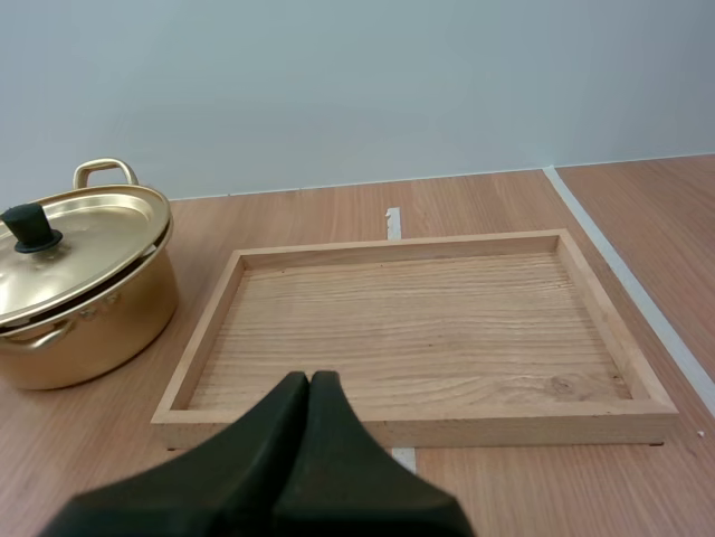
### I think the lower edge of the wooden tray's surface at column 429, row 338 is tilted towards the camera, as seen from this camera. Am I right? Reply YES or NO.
YES

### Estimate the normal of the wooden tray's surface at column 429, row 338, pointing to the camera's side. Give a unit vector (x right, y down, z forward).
[-0.12, -0.79, -0.61]

